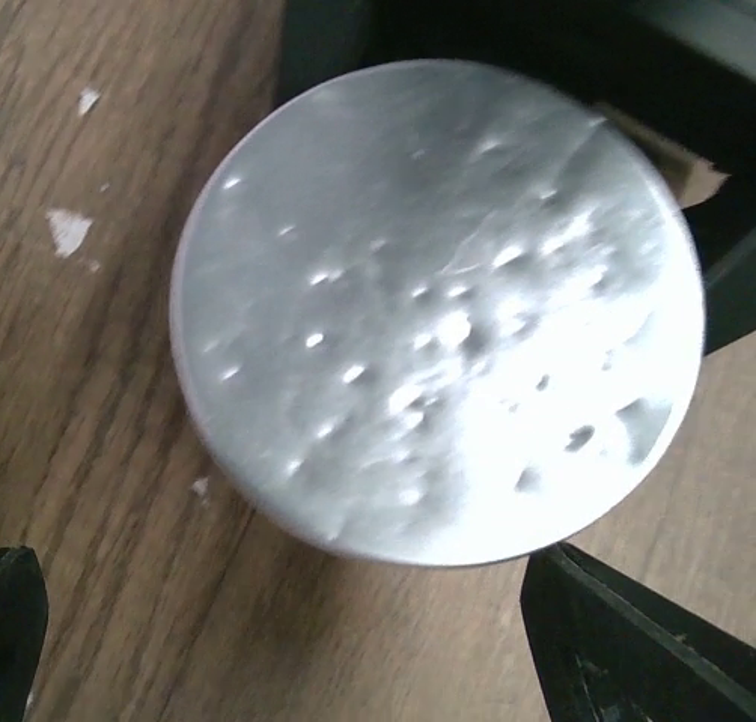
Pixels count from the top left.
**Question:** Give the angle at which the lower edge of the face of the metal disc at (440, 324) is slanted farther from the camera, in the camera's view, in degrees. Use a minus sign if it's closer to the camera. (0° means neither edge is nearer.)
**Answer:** -15

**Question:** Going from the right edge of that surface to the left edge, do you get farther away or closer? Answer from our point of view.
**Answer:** closer

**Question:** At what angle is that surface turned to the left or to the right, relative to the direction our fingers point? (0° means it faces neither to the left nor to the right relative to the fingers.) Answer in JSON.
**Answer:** {"direction": "left", "degrees": 1}

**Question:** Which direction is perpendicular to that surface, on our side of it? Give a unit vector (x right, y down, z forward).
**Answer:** x=0.13, y=-0.20, z=-0.97

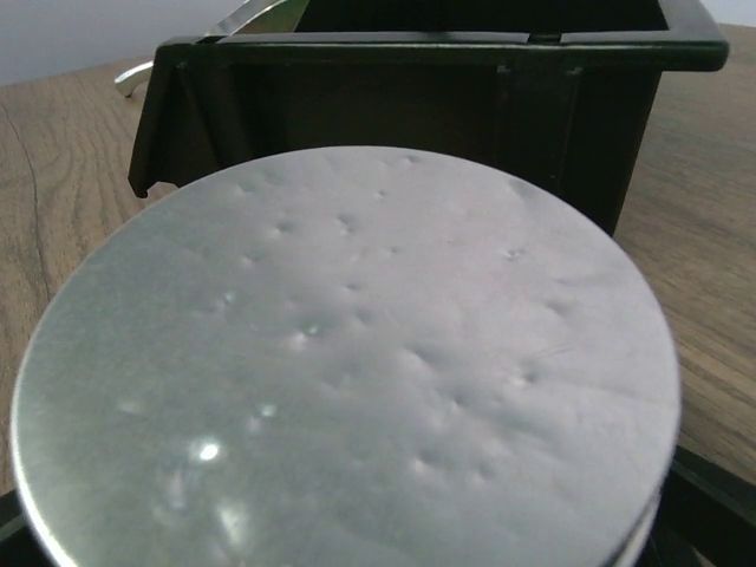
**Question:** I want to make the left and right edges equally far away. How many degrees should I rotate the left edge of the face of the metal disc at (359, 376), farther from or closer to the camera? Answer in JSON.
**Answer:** {"turn": "closer", "degrees": 4}

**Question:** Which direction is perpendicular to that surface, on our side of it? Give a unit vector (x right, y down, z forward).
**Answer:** x=-0.02, y=-0.72, z=-0.69

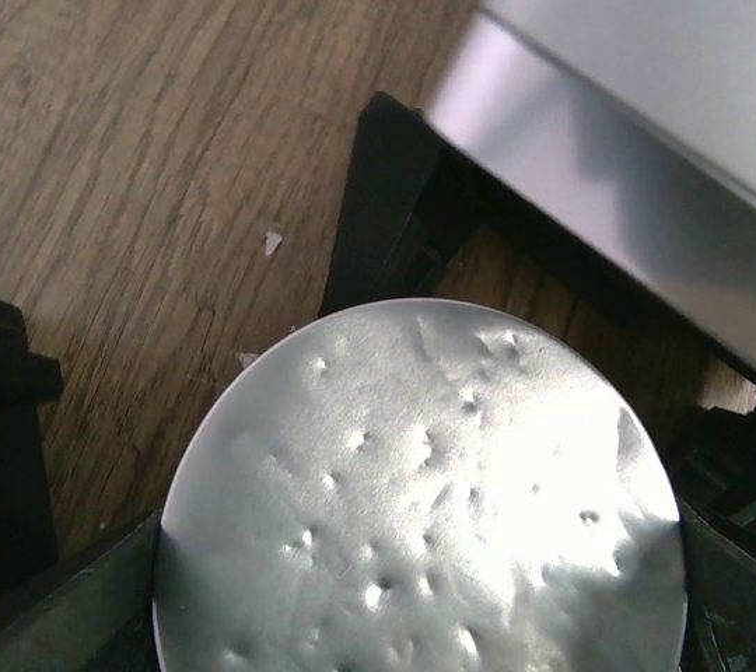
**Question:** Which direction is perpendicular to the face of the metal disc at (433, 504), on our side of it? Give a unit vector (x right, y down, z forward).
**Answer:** x=-0.05, y=-0.30, z=-0.95

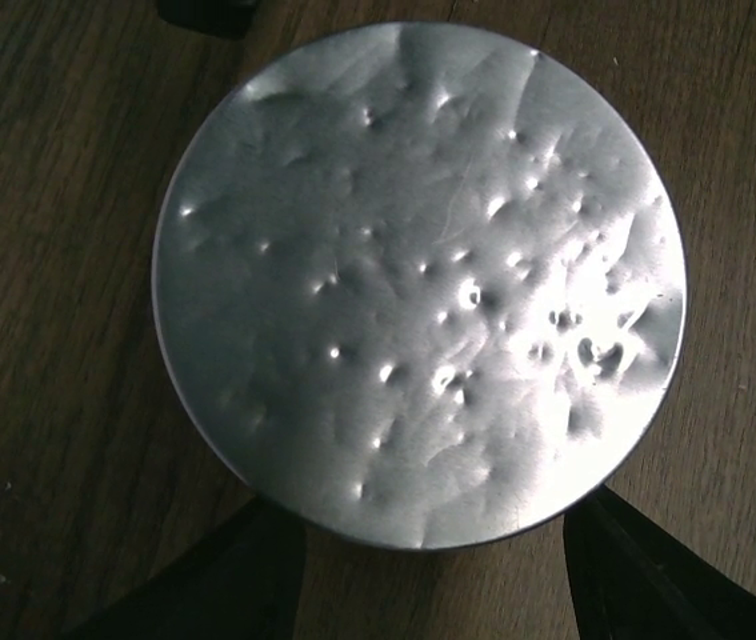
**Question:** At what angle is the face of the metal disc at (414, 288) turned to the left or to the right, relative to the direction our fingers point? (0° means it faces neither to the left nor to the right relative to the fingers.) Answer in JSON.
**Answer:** {"direction": "right", "degrees": 5}

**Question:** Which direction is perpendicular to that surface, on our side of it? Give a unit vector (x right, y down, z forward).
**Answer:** x=-0.04, y=-0.12, z=-0.99

